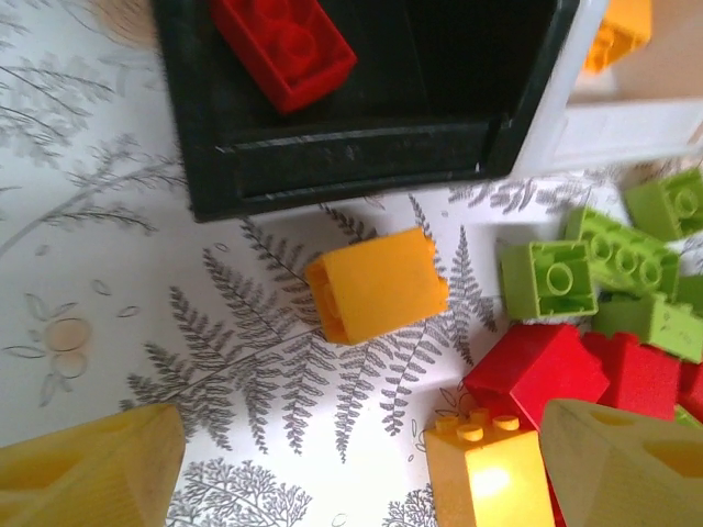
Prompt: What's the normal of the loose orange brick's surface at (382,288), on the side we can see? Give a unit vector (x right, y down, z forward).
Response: [0.28, -0.16, -0.95]

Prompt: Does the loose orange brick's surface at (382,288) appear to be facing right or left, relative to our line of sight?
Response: Right.

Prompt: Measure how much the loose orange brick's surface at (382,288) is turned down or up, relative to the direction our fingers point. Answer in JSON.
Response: {"direction": "up", "degrees": 35}

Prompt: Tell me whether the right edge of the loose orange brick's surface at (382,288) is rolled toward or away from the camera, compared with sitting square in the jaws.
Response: Away.

